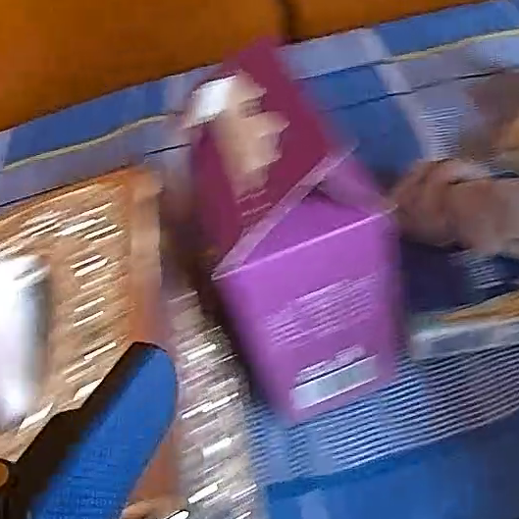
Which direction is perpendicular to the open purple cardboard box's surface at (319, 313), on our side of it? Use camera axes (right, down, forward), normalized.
[0.30, 0.65, -0.69]
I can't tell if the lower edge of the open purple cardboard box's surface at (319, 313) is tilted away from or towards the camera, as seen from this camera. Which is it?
away
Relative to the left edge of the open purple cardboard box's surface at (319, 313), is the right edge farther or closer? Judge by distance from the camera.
farther
